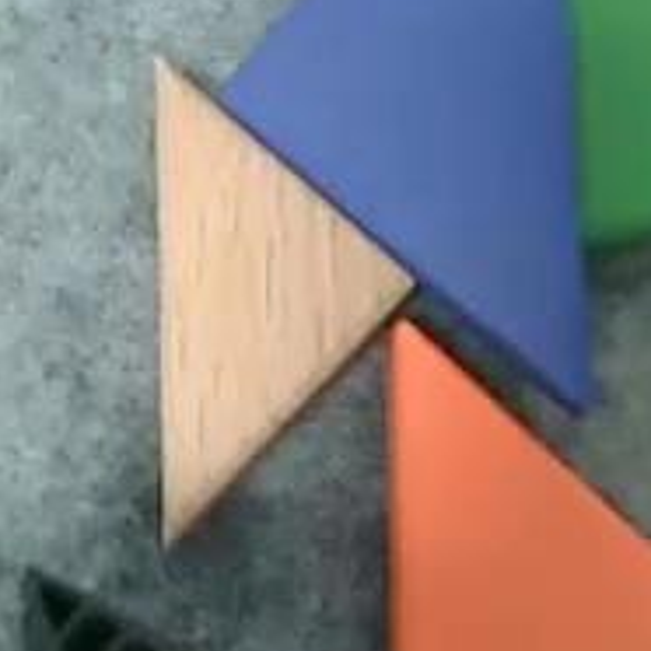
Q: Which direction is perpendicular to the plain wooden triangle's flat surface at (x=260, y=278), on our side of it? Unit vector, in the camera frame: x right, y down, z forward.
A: x=0.15, y=-0.20, z=-0.97
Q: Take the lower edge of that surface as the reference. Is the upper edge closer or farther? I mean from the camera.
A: farther
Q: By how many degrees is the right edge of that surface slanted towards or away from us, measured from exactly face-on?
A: 7° away
